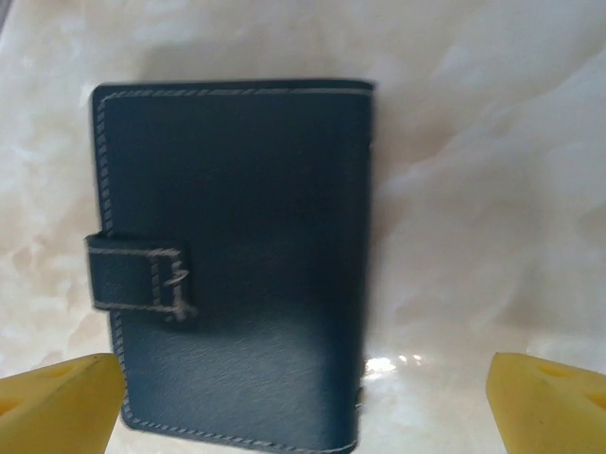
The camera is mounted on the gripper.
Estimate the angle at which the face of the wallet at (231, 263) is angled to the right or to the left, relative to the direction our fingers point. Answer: 8 deg to the left
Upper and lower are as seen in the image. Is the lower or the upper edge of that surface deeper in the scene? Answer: the lower edge
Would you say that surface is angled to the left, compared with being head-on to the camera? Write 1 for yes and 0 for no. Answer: 1
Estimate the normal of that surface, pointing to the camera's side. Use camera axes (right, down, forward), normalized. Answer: [-0.13, 0.17, -0.98]
